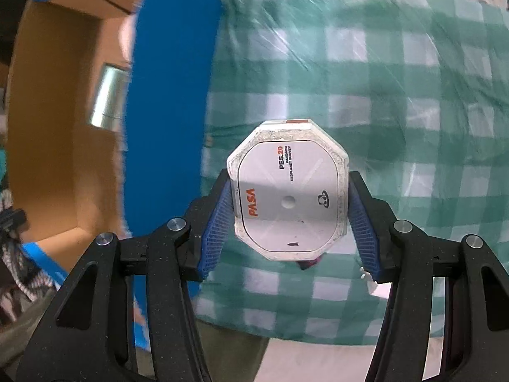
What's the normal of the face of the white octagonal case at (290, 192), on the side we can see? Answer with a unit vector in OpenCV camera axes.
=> [-0.19, 0.29, -0.94]
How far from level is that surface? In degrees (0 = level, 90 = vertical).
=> 4 degrees
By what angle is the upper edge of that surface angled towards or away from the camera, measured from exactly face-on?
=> Towards by 17 degrees
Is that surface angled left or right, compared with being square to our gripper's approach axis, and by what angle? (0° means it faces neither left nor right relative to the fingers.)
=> Left by 3 degrees
